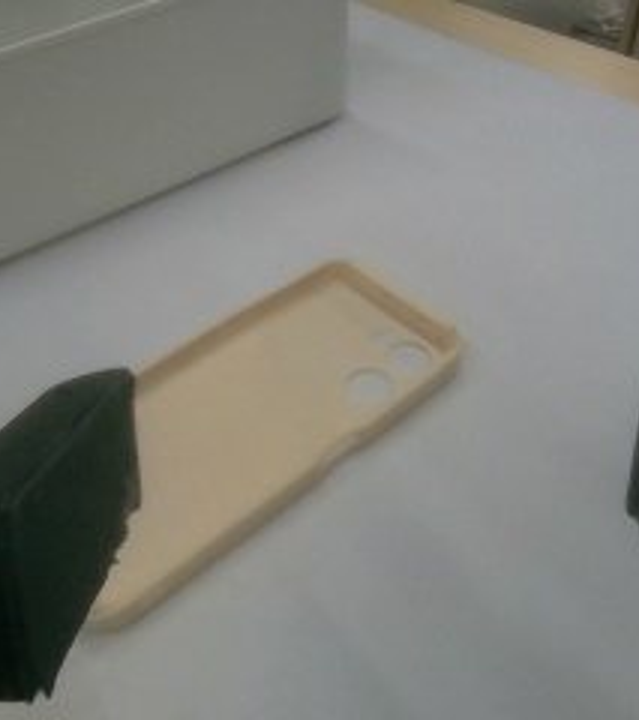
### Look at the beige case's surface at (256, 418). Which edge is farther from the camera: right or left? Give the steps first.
Normal (right, down, forward): [-0.08, -0.66, -0.74]
Result: left

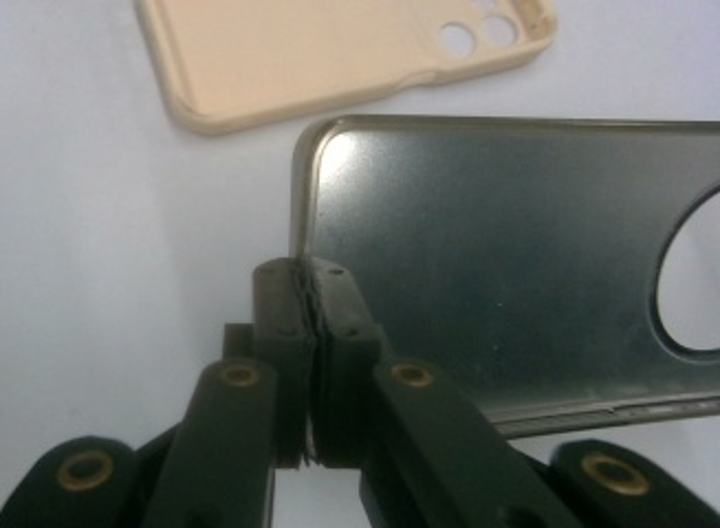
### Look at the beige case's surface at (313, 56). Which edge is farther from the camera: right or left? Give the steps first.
Normal (right, down, forward): [0.30, -0.23, -0.92]
Result: right

